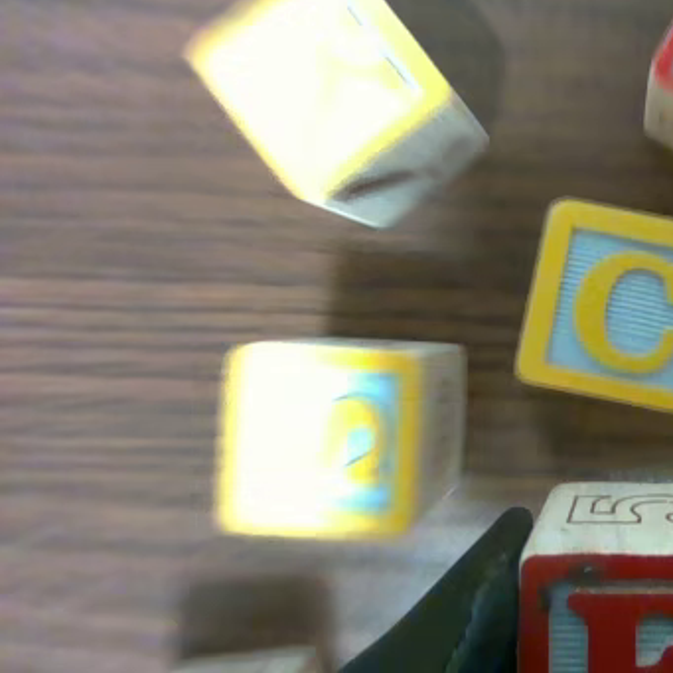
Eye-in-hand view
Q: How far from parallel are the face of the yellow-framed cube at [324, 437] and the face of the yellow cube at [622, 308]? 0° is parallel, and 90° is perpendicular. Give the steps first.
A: Normal (right, down, forward): x=-0.40, y=0.03, z=-0.92
Other normal: x=-0.41, y=0.02, z=-0.91
Result: 1 degree
